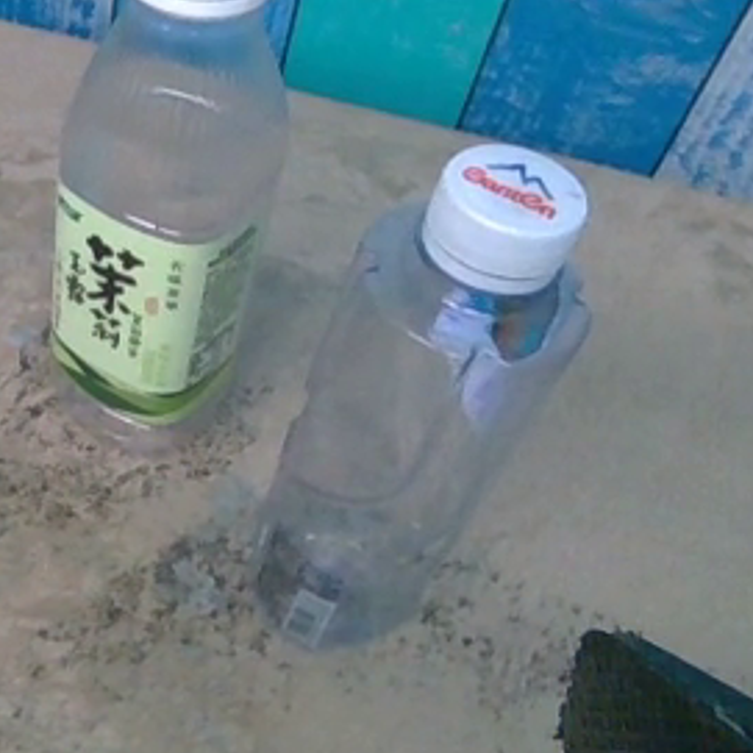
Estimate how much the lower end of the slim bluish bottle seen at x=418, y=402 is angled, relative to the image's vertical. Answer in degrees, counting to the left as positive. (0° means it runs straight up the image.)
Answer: 24
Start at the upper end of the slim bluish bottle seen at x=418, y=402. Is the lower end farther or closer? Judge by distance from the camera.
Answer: Farther
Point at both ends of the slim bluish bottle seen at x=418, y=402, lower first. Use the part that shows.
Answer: x=307, y=646 and x=531, y=150
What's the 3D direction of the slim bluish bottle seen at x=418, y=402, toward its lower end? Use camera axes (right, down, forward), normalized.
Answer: x=-0.27, y=0.70, z=0.66
